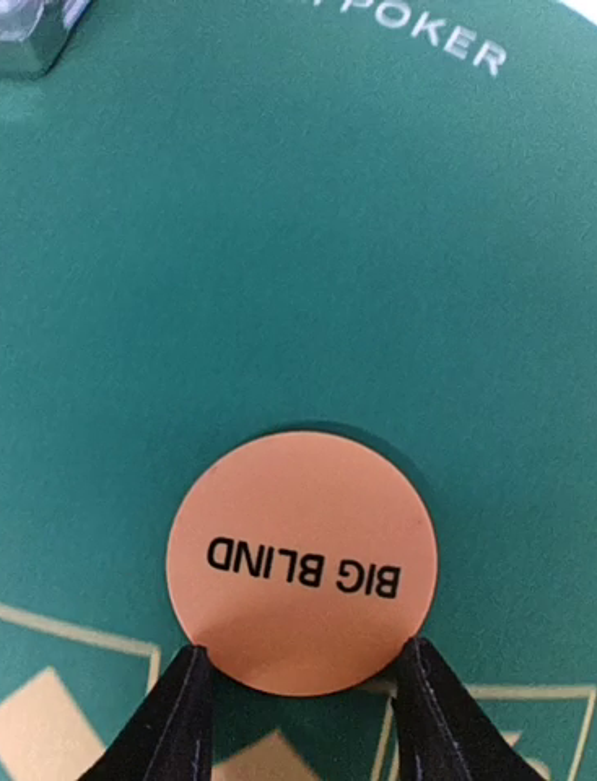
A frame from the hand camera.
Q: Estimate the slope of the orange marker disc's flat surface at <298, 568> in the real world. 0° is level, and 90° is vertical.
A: 1°
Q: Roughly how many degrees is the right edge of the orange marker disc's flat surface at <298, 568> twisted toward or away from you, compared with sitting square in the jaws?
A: 2° away from me
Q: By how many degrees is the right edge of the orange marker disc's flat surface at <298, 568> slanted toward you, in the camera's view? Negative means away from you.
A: -2
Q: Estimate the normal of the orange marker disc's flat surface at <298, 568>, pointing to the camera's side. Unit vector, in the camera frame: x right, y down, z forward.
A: (0.03, -0.18, -0.98)
